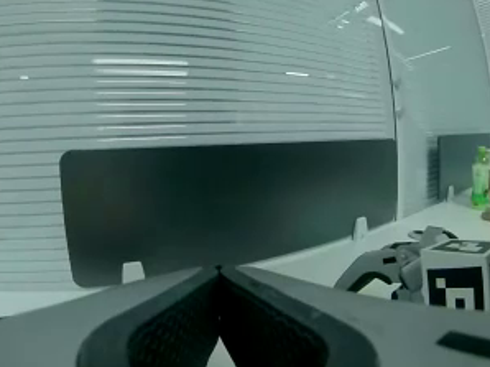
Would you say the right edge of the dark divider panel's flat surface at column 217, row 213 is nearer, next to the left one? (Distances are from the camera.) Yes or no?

No

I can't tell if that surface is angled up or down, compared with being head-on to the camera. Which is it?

Down

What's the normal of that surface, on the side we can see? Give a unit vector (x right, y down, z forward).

[0.43, 0.14, -0.89]

